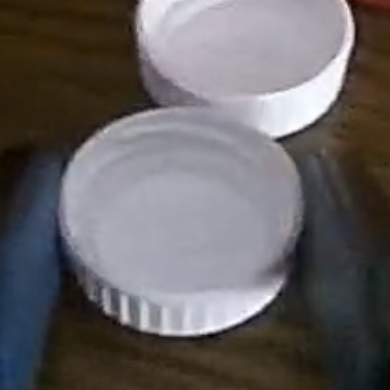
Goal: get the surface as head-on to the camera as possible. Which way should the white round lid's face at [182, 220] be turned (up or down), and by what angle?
turn it 30 degrees down

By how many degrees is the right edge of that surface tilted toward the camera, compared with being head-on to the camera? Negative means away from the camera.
0

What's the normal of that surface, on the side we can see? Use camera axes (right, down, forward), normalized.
x=0.01, y=-0.52, z=-0.86

